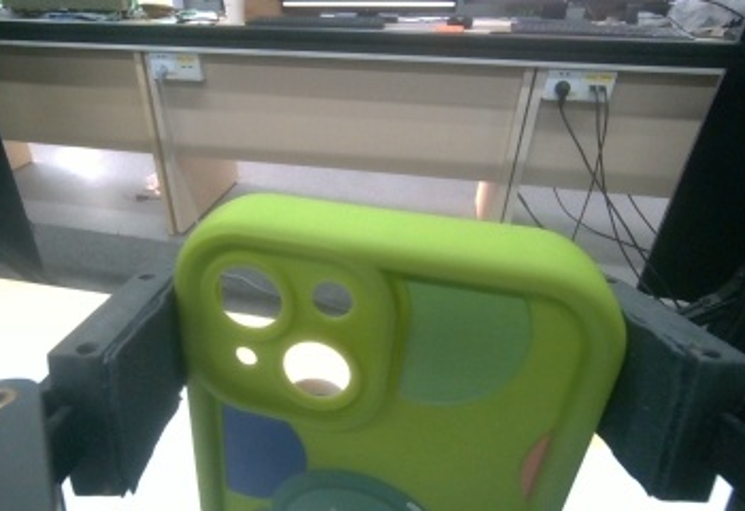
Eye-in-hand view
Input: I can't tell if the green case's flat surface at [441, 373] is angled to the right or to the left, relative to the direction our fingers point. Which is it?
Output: To the left.
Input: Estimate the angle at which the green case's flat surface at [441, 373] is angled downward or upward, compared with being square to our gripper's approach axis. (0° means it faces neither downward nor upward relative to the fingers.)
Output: 2 deg downward.
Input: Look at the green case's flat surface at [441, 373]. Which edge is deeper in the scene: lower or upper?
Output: The lower edge.
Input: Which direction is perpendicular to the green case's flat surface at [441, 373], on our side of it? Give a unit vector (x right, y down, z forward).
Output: x=-0.08, y=0.32, z=-0.94
